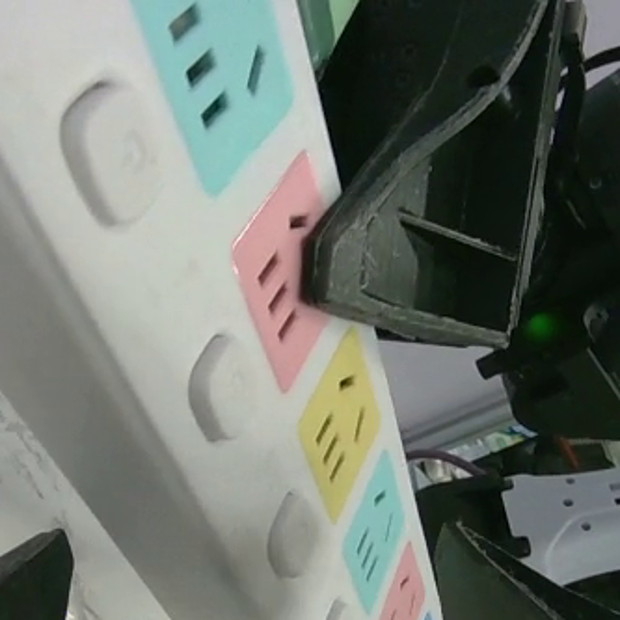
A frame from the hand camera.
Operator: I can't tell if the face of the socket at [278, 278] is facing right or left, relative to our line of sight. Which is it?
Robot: Right
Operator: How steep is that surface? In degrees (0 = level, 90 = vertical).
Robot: 28 deg
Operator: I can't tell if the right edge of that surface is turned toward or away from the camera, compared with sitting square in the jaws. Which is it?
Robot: Away
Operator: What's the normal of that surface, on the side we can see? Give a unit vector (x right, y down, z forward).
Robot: [0.89, 0.02, -0.46]
